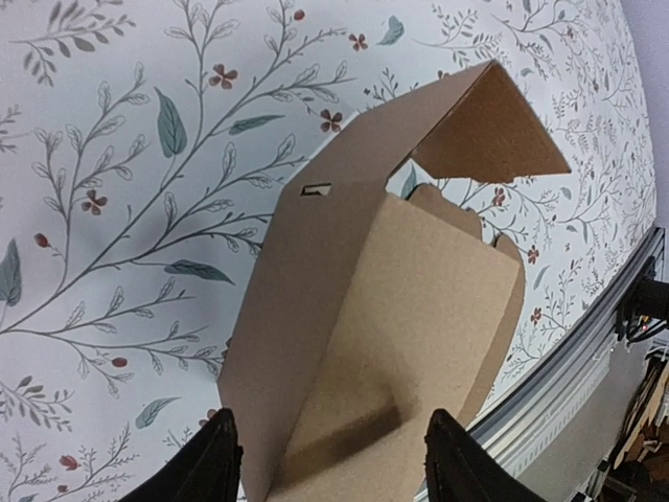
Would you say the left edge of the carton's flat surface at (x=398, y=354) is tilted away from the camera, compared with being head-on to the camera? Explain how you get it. Normal (right, down, forward): (0.37, 0.13, -0.92)
Result: No
